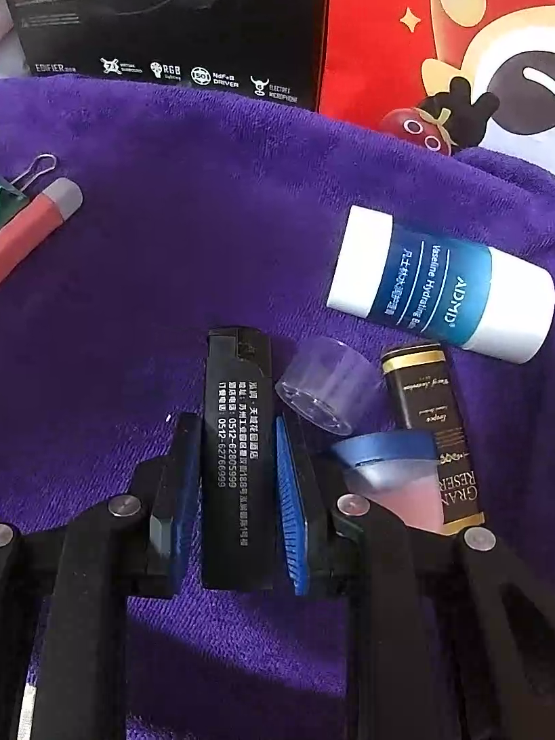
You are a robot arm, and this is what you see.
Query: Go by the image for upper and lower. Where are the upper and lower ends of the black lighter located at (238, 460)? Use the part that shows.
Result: (234, 327) and (243, 592)
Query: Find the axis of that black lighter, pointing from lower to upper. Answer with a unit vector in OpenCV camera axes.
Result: (-0.07, -0.95, 0.29)
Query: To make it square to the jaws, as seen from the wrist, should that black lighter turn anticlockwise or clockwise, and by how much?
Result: Turn it 3° clockwise.
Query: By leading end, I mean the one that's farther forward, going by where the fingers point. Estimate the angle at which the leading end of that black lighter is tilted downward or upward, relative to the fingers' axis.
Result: 51° upward.
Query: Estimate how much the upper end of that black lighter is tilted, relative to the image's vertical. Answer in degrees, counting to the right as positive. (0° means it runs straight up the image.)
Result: -2
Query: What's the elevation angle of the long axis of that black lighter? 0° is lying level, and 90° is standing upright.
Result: 2°.
